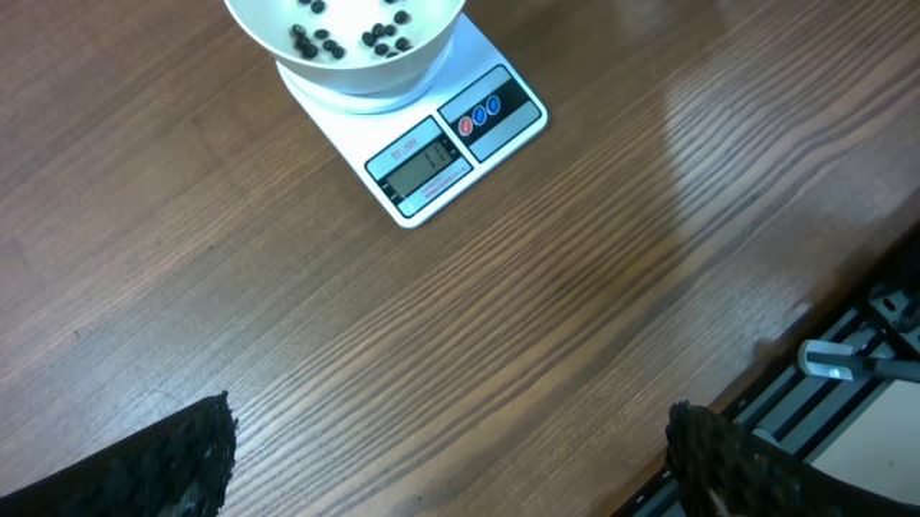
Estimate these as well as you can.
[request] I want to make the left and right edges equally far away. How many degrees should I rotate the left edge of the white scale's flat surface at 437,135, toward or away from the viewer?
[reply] Turn it 3° away from the viewer.
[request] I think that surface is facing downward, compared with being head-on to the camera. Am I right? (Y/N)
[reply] N
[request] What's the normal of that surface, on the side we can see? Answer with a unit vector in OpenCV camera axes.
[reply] [0.10, -0.09, -0.99]
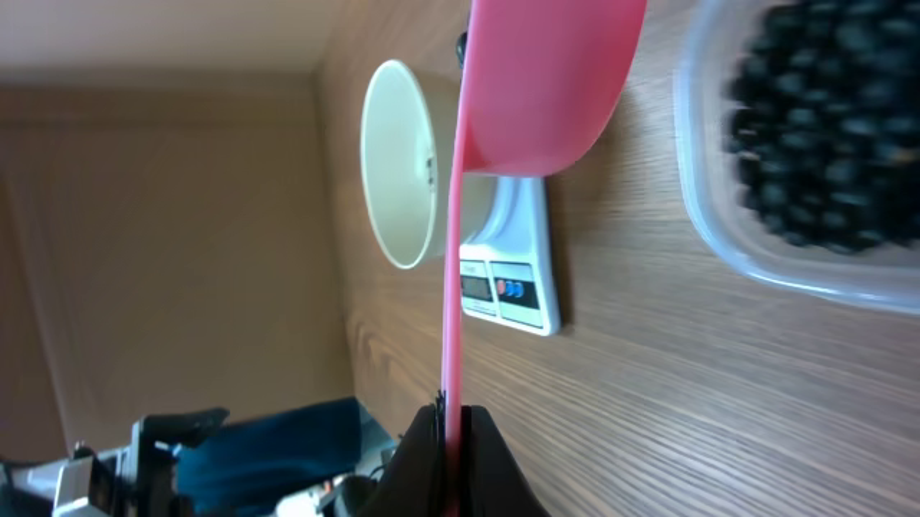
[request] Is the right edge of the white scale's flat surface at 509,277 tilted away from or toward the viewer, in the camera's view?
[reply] Toward the viewer.
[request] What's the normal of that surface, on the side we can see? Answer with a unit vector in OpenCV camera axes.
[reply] [-0.87, 0.24, -0.44]
